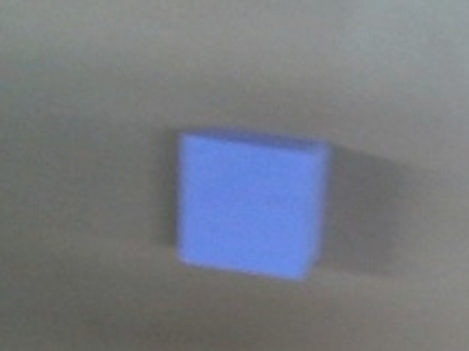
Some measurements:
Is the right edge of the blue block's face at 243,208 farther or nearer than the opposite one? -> Nearer.
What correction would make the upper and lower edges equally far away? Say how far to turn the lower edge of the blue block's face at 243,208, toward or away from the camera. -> Turn it 7 deg toward the camera.
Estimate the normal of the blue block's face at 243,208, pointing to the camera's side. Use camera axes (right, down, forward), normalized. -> (-0.28, 0.09, -0.96)
